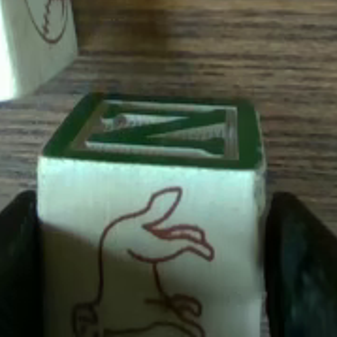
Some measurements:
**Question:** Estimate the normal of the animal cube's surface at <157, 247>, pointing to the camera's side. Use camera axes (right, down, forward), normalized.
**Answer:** x=-0.11, y=0.38, z=-0.92

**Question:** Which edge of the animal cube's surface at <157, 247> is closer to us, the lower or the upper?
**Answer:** upper

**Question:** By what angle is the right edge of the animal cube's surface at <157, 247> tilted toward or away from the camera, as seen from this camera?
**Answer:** 8° toward

